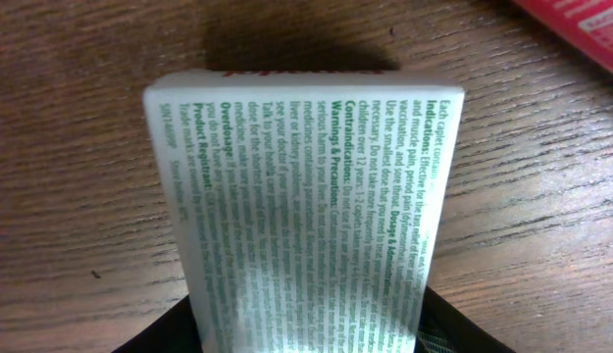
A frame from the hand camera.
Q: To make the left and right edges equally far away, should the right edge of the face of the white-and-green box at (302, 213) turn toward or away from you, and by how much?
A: 0°
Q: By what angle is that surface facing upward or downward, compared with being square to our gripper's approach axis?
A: 1° up
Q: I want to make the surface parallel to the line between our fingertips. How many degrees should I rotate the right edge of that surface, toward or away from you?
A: turn it 3° toward me
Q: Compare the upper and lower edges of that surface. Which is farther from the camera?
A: lower
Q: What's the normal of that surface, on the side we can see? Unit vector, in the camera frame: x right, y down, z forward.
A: (0.02, 0.42, -0.91)
